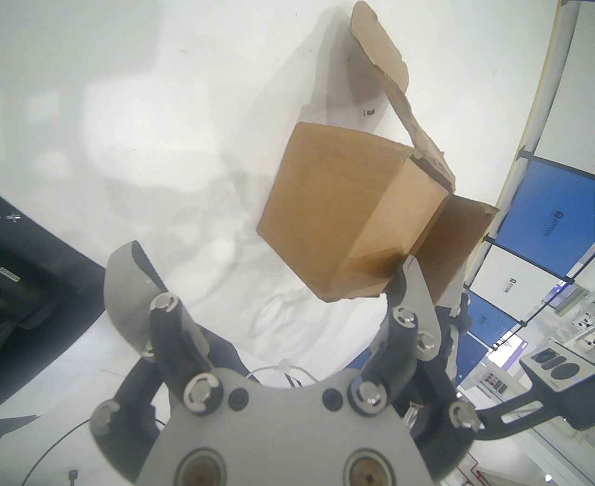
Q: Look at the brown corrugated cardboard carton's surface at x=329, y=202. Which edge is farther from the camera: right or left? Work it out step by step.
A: Normal (right, down, forward): (-0.70, -0.05, -0.71)
Result: the left edge
